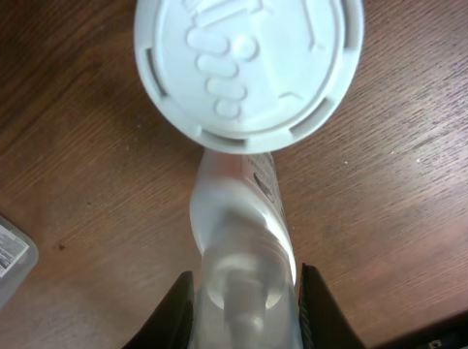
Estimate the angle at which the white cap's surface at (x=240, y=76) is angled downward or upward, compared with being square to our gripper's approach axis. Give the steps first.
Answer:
Normal (right, down, forward): (-0.04, 0.52, -0.85)
Fingers: (0.00, -0.42, 0.91)
Result: 7 degrees down
